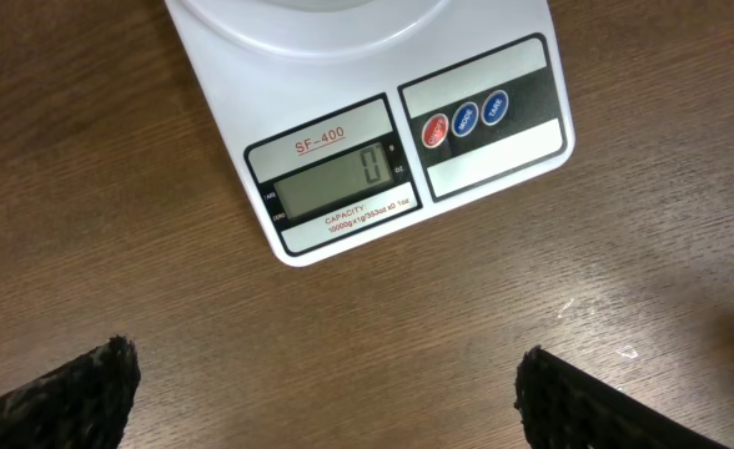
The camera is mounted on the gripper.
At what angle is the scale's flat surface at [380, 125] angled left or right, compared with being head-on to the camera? 10 degrees right
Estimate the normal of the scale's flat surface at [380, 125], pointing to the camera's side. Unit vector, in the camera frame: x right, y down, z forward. x=0.14, y=0.24, z=-0.96
